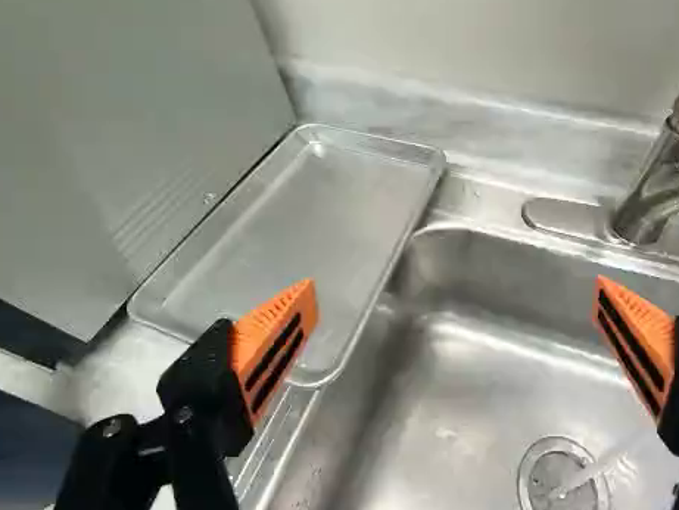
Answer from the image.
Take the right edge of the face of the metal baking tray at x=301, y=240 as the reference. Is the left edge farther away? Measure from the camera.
yes
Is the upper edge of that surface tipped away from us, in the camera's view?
yes
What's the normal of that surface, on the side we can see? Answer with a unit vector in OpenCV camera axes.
(-0.24, -0.54, -0.81)
